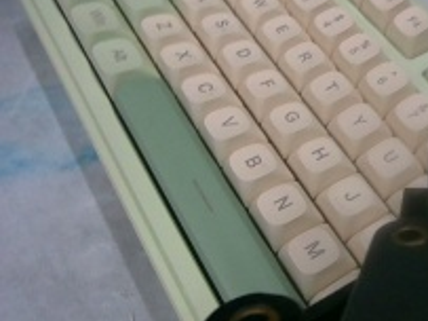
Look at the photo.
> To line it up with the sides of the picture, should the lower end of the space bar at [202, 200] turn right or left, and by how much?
Turn it left by 31 degrees
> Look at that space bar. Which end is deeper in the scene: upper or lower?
The upper end
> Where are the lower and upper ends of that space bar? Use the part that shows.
[272, 316] and [126, 74]
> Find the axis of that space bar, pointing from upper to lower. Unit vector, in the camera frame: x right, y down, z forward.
[0.40, 0.69, -0.60]
